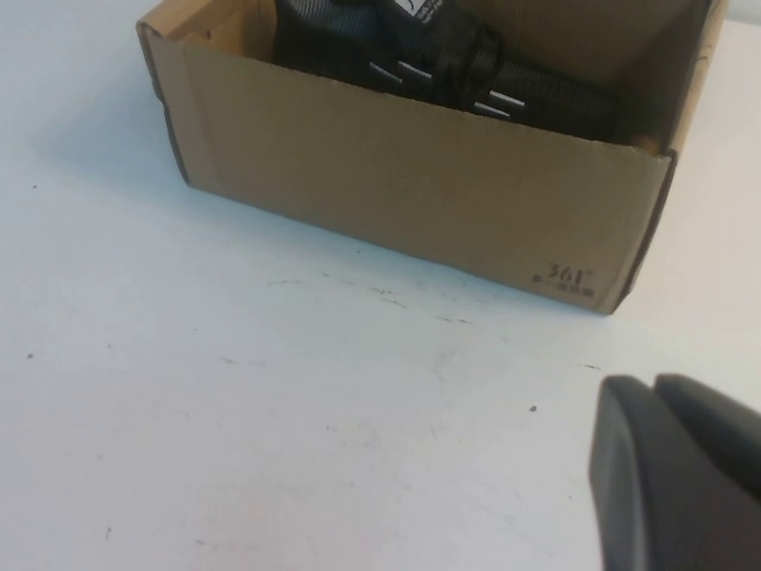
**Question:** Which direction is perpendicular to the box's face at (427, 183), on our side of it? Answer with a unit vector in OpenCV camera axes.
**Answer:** [-0.42, 0.73, -0.54]

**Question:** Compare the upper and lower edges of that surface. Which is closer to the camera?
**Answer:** upper

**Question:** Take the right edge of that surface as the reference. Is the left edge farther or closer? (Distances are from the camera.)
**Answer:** farther

